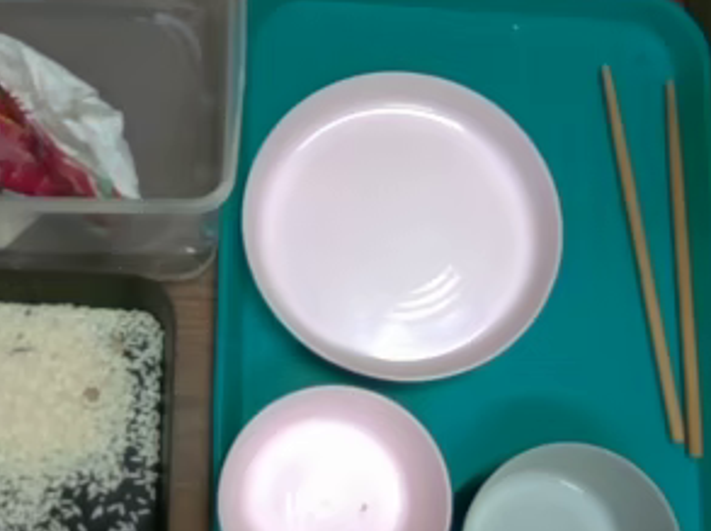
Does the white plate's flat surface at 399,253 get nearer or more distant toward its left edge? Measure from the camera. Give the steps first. Normal (right, down, forward): x=0.16, y=-0.28, z=-0.95
Result: nearer
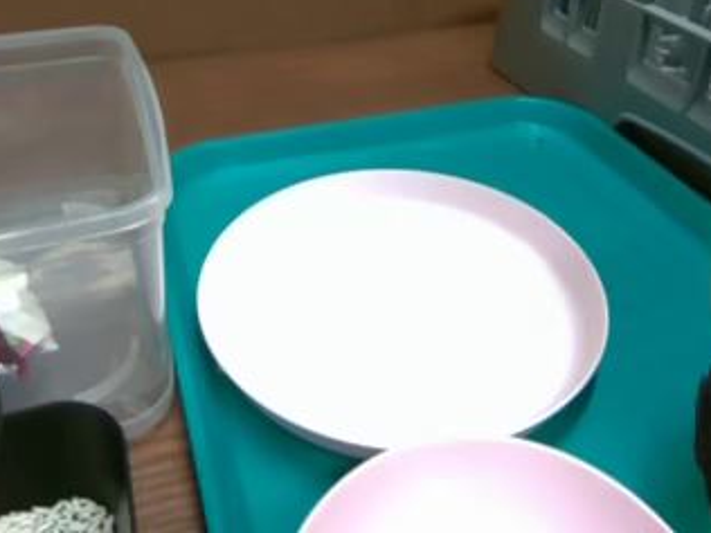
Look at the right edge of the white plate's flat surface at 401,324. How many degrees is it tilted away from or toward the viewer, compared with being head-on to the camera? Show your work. Normal (right, down, forward): x=0.02, y=-0.75, z=-0.66
Result: away by 5 degrees
